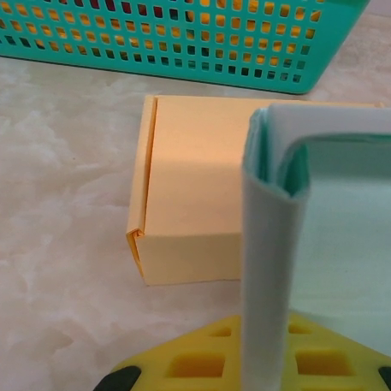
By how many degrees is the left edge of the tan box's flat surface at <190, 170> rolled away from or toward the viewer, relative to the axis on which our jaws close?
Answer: 7 degrees toward
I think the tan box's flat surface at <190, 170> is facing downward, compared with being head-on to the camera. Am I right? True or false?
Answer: false
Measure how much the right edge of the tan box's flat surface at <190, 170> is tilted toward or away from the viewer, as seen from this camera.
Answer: 2 degrees toward
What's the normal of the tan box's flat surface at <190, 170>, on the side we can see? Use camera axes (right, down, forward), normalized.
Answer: x=-0.02, y=-0.65, z=-0.76
